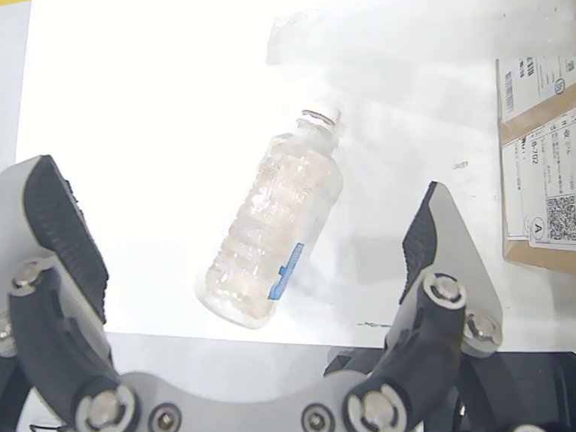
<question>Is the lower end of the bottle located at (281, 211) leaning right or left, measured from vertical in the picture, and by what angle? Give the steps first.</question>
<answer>Ends: lower (226, 319); upper (334, 106)
Result: Left by 27 degrees</answer>
